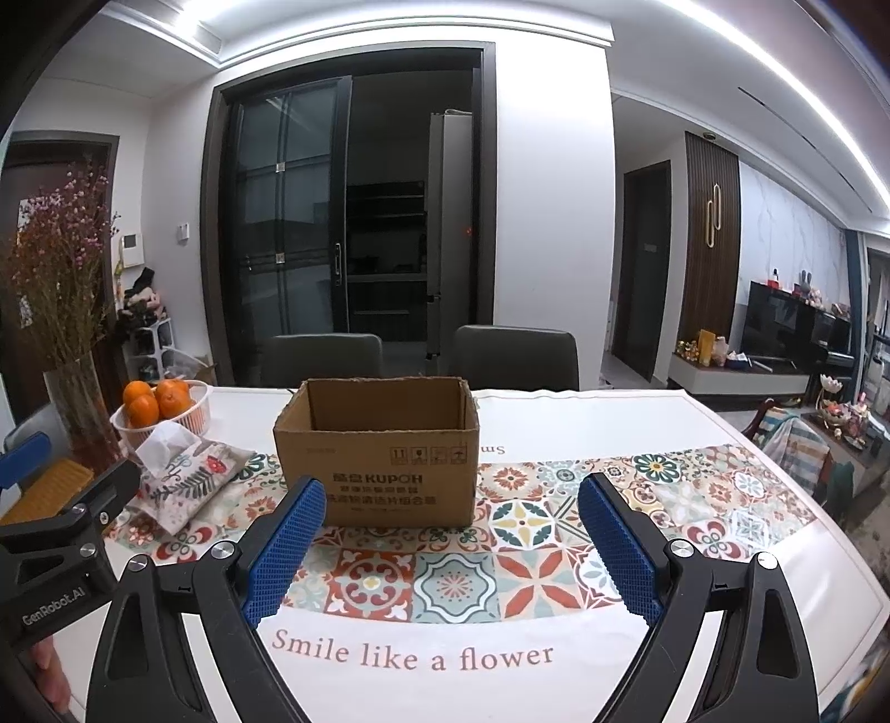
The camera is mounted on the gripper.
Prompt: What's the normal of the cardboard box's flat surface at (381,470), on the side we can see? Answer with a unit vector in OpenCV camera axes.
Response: x=0.05, y=0.34, z=-0.94

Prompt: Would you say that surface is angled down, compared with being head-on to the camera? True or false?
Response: true

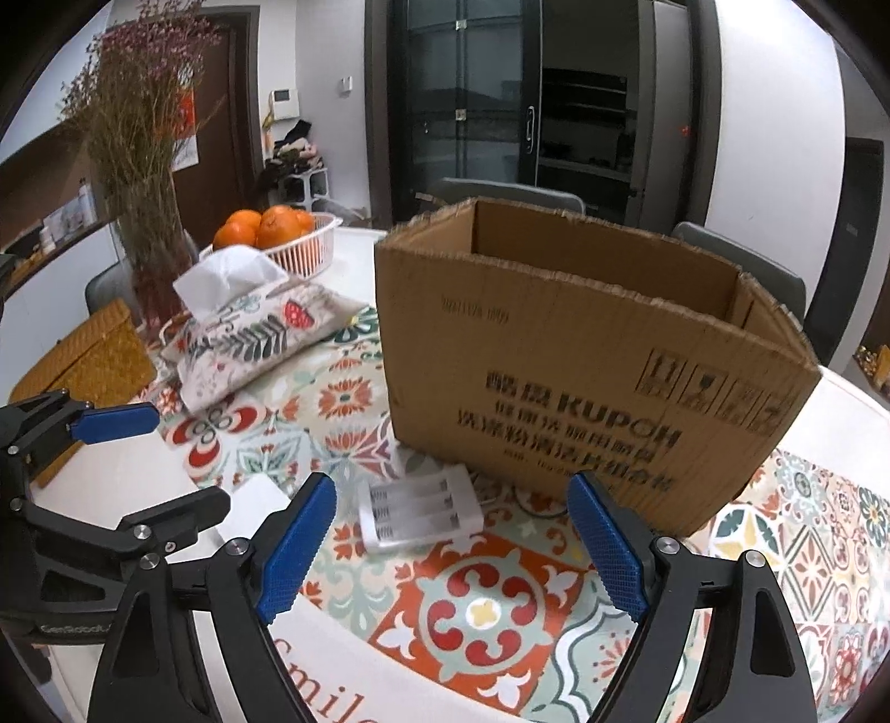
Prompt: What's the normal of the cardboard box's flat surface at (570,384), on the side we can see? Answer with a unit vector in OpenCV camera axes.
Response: x=-0.45, y=0.55, z=-0.70

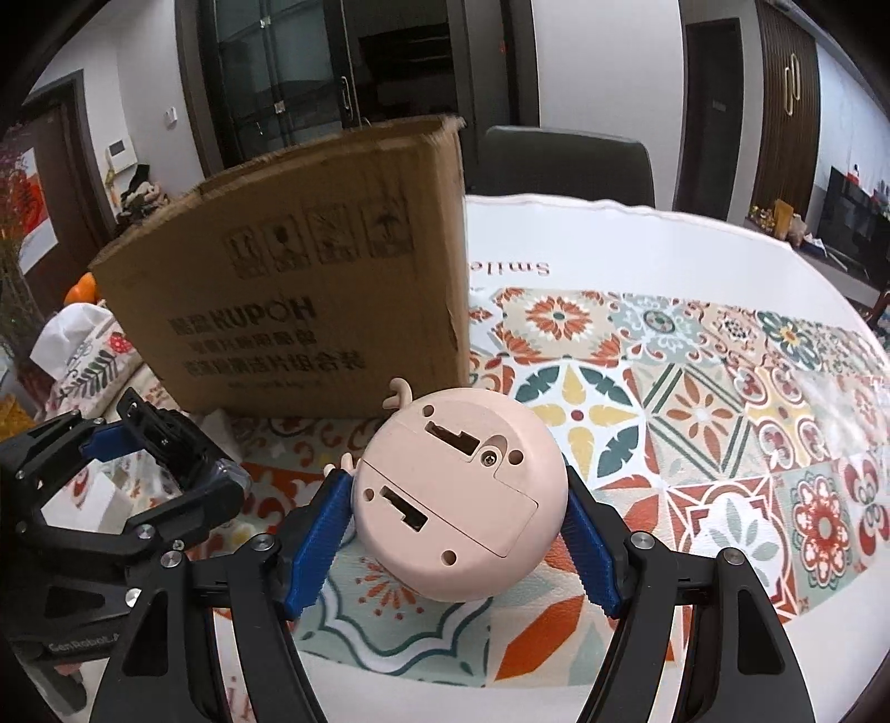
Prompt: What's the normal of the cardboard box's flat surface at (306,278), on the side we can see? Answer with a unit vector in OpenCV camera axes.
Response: x=-0.07, y=0.70, z=-0.71

